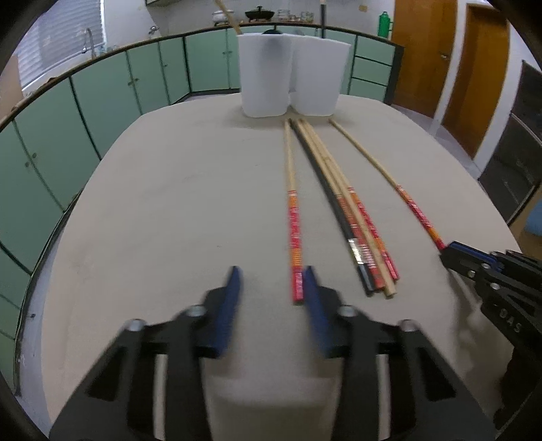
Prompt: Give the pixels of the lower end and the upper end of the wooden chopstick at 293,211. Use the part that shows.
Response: 298,303 and 285,120

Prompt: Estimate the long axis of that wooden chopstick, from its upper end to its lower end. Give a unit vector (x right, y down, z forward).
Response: x=-0.02, y=0.78, z=-0.63

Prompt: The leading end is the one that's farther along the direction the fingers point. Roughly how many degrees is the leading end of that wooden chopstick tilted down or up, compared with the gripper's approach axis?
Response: 36° up

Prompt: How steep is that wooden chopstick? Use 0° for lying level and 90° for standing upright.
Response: 0°

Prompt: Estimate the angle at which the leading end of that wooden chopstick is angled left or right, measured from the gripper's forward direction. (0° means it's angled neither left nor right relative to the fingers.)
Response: 1° right

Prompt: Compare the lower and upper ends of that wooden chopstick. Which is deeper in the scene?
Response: The upper end

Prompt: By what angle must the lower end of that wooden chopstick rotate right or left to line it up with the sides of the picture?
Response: Turn it 4° left

